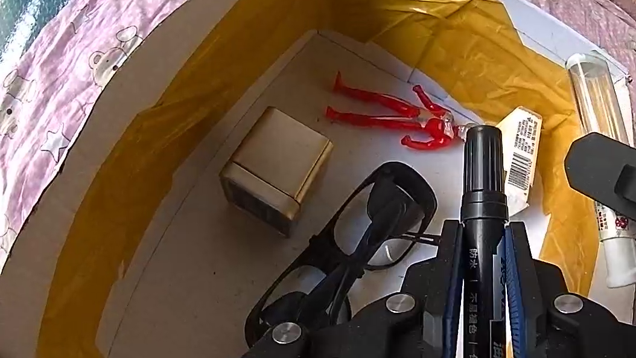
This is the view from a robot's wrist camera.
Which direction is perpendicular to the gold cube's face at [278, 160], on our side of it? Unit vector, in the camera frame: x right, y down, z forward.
(0.08, -0.40, -0.91)

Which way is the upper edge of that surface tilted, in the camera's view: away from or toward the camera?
away

